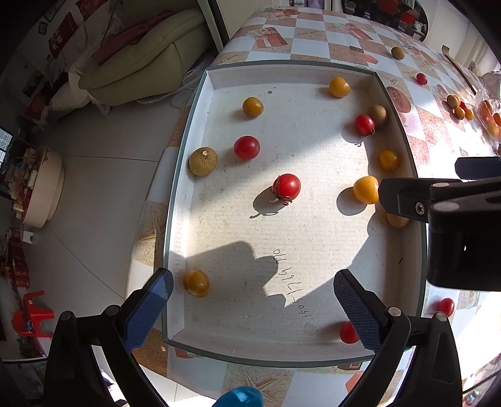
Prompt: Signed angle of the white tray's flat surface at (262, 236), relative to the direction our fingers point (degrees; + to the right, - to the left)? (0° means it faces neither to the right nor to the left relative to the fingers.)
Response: -11

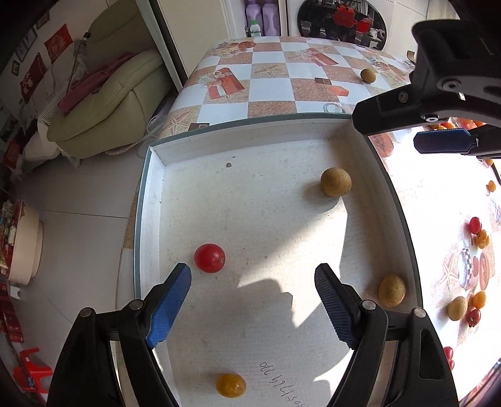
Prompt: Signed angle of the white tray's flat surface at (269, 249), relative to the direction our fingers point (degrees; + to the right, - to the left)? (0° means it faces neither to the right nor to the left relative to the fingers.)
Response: -9

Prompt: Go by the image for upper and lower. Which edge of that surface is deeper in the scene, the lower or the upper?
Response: Upper.

